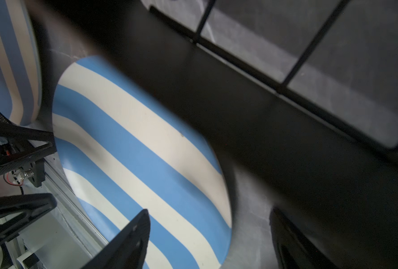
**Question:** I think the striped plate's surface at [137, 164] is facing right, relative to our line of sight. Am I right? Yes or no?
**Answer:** No

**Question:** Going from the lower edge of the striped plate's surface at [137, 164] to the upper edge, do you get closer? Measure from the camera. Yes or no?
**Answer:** Yes

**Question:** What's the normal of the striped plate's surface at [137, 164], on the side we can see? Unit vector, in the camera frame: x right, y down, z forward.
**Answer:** x=-0.44, y=0.31, z=-0.84

